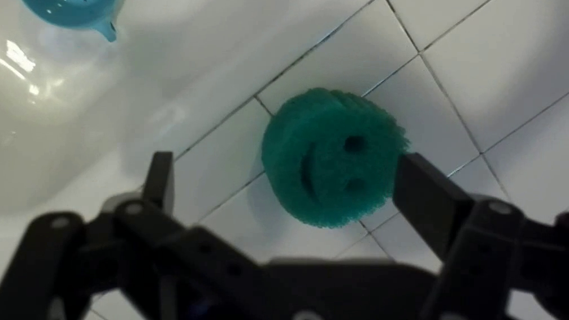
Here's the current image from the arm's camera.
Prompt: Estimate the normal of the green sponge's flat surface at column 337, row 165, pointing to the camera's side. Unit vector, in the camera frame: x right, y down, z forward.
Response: (0.24, 0.46, -0.85)

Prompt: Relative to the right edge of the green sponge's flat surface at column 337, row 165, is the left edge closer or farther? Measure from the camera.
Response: closer

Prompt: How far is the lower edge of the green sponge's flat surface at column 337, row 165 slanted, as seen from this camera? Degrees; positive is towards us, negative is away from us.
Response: -30

